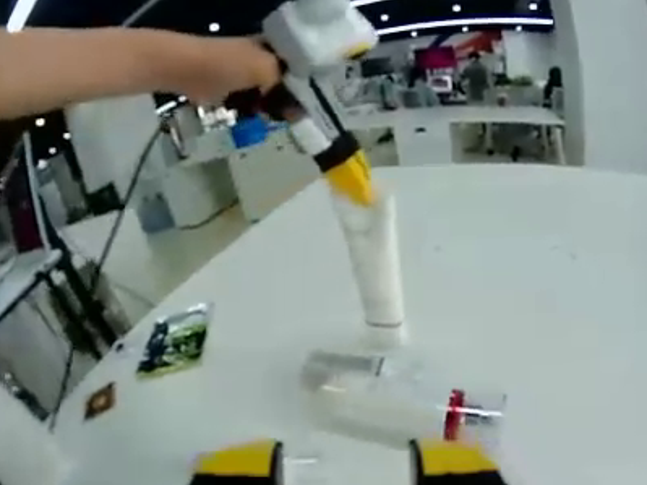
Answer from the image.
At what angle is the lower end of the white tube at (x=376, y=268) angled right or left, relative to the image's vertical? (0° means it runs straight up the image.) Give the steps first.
Ends: lower (x=387, y=346); upper (x=363, y=191)
Result: 9° right.
